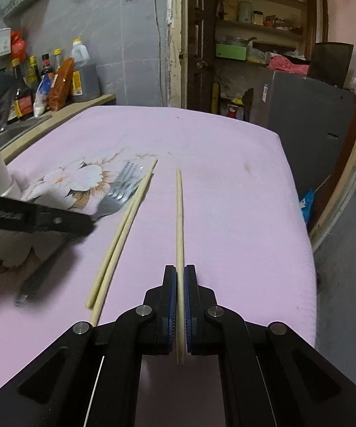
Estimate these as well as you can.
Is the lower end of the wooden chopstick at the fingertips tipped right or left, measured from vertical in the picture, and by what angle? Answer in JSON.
{"direction": "none", "degrees": 0}
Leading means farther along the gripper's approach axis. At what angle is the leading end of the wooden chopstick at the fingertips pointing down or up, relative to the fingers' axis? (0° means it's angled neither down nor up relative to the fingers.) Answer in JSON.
{"direction": "up", "degrees": 30}
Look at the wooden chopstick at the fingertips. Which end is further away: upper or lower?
the upper end
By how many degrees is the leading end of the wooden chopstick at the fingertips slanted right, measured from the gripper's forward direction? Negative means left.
0
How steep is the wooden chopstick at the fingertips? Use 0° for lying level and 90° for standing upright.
3 degrees
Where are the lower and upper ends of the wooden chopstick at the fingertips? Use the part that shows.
<180, 364> and <179, 168>
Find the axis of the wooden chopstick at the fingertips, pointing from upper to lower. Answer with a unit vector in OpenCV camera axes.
[0.00, 0.68, -0.73]
